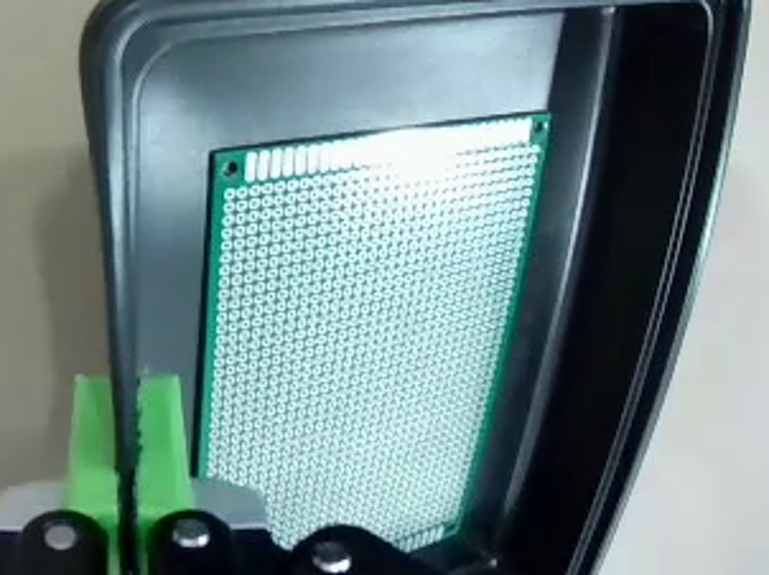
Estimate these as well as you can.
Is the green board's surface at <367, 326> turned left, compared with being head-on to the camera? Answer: No
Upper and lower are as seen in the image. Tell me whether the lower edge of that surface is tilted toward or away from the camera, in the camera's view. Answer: Away
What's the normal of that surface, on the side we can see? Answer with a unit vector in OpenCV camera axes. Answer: (0.52, 0.48, -0.71)
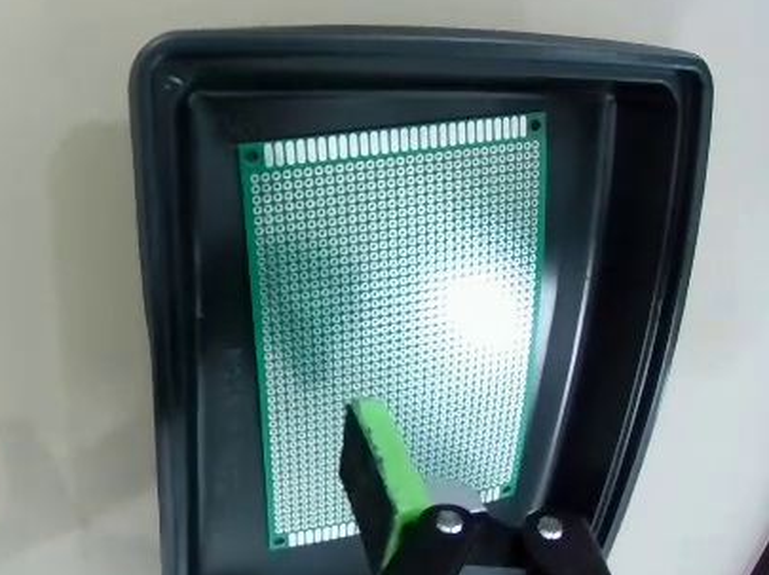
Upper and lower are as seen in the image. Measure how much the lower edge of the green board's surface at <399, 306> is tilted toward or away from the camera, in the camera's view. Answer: Away by 25 degrees
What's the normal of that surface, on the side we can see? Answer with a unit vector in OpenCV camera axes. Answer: (0.34, 0.36, -0.87)
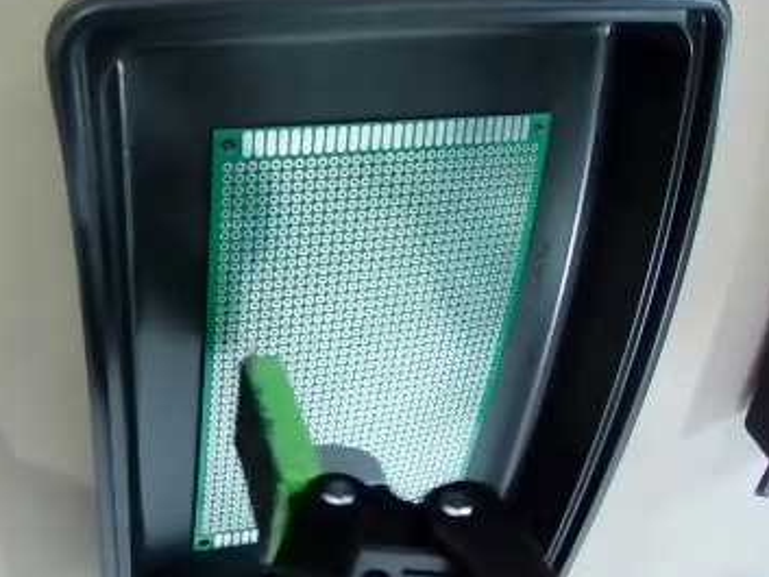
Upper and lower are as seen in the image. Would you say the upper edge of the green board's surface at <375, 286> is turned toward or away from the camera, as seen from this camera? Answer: Toward
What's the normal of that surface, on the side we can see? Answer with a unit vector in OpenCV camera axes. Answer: (0.40, 0.50, -0.77)
